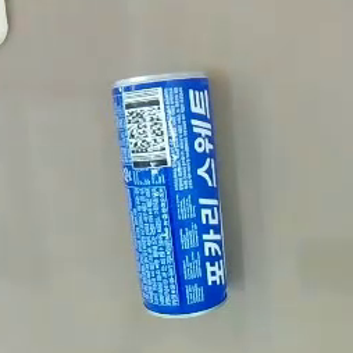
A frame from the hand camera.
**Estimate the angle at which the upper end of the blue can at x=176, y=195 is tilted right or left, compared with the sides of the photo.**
Left by 6°.

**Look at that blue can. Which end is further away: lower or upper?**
The lower end.

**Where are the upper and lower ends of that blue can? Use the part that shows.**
x=163, y=74 and x=189, y=316

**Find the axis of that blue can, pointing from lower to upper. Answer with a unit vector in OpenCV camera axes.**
x=-0.11, y=-0.99, z=-0.10

